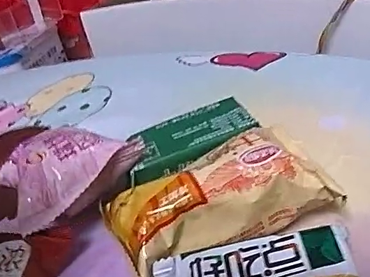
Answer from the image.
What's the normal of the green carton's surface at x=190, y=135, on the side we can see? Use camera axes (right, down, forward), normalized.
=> x=-0.27, y=-0.84, z=-0.47
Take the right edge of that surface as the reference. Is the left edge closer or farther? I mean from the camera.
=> Farther.
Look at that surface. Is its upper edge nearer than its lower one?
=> No.
